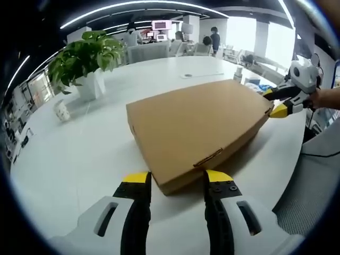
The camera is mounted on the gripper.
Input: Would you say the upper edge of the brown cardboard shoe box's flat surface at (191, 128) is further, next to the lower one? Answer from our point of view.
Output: Yep.
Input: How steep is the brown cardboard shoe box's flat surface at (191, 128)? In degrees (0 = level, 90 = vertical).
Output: 1°.
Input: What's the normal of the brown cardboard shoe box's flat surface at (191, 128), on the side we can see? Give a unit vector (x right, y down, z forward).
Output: [-0.05, -0.69, -0.72]
